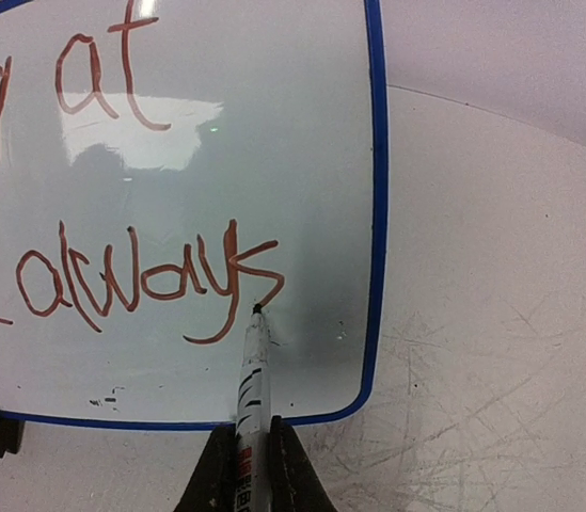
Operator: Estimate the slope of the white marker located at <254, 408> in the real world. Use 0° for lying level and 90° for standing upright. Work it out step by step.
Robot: Ends: lower <249, 511>; upper <258, 304>
Axis, upper to lower (right, down, forward): x=0.07, y=0.34, z=-0.94
Up: x=0.03, y=-0.59, z=-0.81
Result: 34°.
